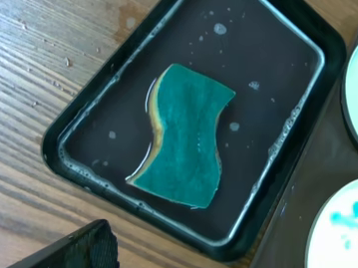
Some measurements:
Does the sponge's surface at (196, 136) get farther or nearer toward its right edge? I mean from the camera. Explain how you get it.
Normal (right, down, forward): x=0.25, y=-0.09, z=-0.96
Result: Farther

